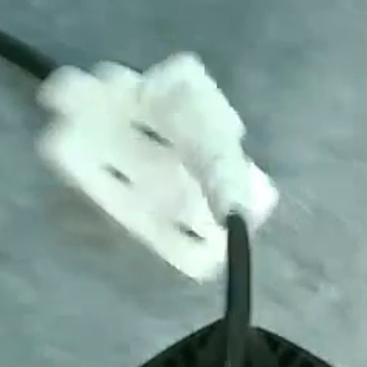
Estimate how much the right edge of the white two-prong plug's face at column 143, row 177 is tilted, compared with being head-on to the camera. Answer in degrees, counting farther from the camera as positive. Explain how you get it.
Normal (right, down, forward): x=-0.11, y=0.04, z=-0.99
Result: -9
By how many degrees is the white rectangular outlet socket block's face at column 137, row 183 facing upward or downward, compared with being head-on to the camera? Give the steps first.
Normal (right, down, forward): x=-0.11, y=0.03, z=-0.99
Result: down by 2°
